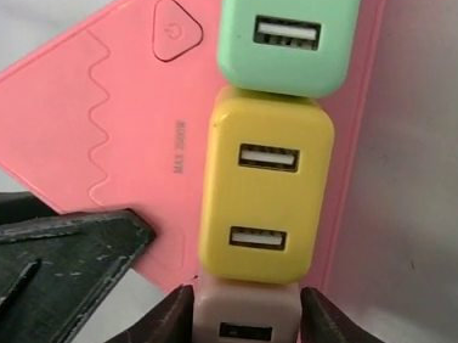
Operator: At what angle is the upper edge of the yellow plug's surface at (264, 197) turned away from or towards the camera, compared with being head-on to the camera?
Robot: 15 deg towards.
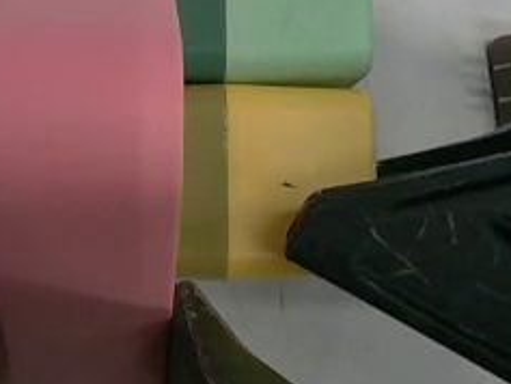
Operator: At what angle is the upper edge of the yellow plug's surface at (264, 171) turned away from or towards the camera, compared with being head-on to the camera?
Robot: 8 deg away.
